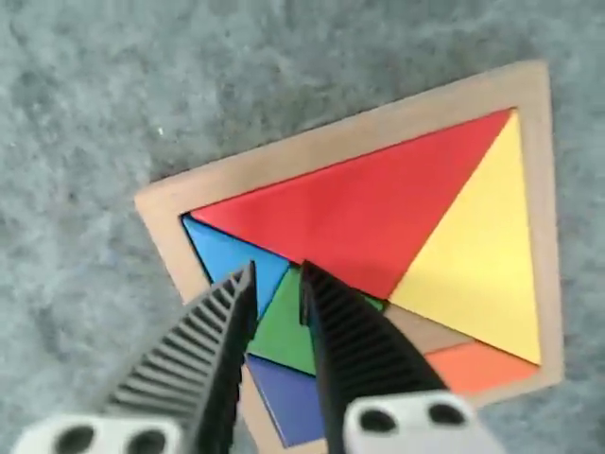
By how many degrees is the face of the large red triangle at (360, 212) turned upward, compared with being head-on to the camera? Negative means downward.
-22
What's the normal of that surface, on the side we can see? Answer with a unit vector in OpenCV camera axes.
x=0.06, y=0.40, z=-0.91
